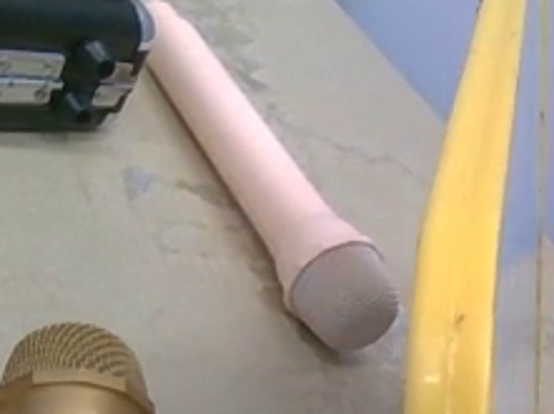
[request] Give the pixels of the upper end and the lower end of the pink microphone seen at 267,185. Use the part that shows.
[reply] 147,5 and 372,343
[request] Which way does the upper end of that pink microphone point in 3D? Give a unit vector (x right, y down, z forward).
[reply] x=-0.40, y=-0.61, z=0.68
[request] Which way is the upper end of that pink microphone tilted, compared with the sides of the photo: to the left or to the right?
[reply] left
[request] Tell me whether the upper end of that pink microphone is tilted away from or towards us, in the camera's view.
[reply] away
